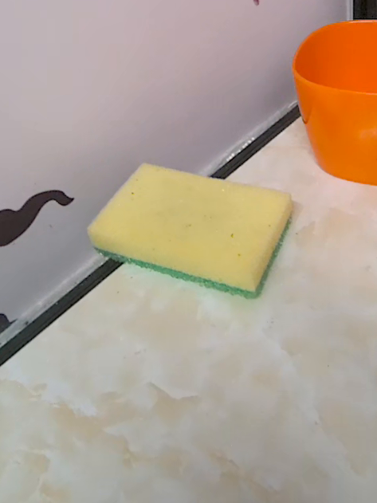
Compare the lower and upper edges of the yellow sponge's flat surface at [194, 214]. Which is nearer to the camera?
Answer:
The lower edge
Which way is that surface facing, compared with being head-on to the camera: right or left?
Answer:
Left
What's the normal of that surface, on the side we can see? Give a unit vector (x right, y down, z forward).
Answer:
x=-0.16, y=-0.68, z=-0.71
